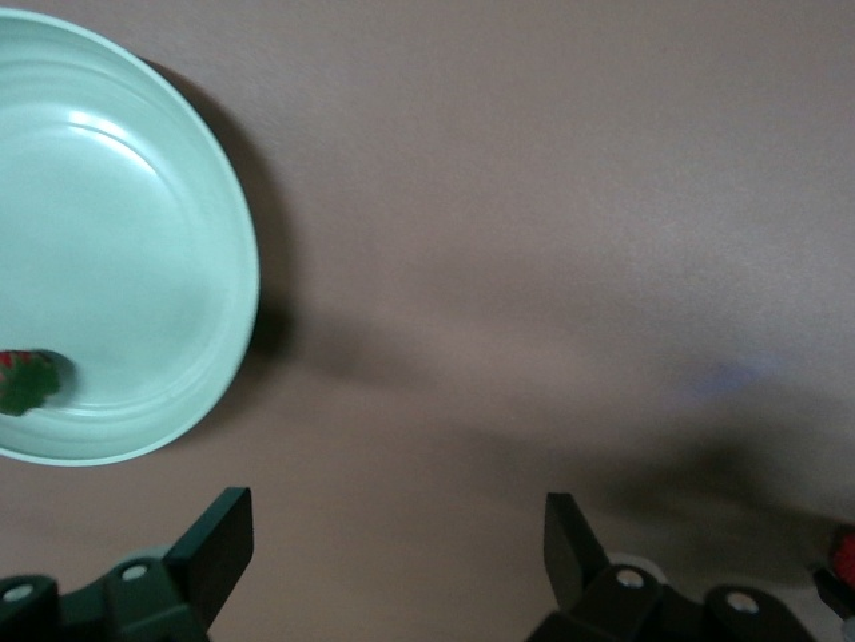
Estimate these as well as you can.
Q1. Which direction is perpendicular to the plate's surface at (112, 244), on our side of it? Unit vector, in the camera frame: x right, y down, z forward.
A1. (-0.06, 0.22, -0.97)

